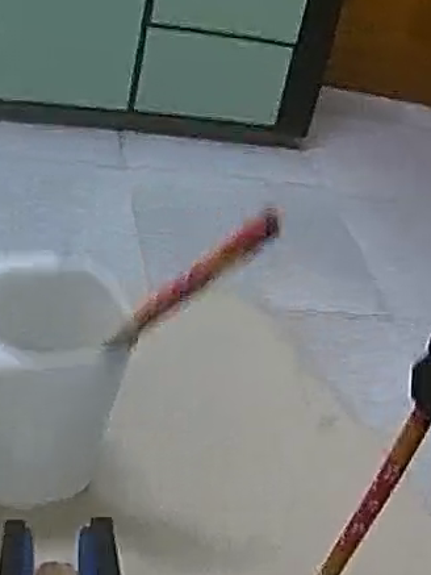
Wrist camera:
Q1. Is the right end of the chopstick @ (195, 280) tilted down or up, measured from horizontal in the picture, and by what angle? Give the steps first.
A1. Ends: right (281, 216); left (108, 344)
Result: Up by 37 deg

